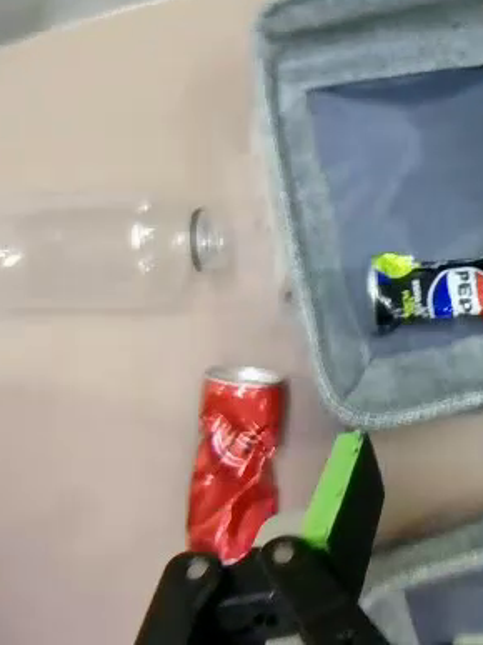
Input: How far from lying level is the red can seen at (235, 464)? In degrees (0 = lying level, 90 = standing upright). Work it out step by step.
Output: Ends: upper (250, 367); lower (224, 562)
Axis, lower to upper (right, down, forward): (0.19, -0.98, 0.06)
Up: (-0.20, -0.14, -0.97)
Result: 2°.
